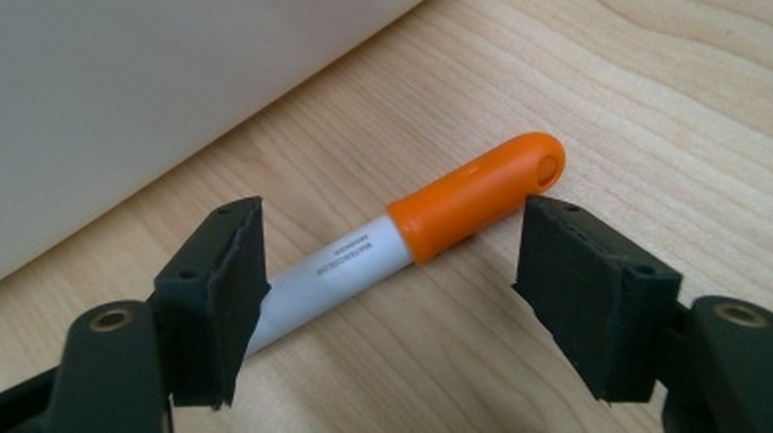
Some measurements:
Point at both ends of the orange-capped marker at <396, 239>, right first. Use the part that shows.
<560, 145> and <236, 329>
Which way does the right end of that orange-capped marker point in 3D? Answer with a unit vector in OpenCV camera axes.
[0.87, -0.49, 0.09]
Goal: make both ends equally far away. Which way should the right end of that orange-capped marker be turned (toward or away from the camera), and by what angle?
Turn it toward the camera by 6 degrees
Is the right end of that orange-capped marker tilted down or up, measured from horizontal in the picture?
Up
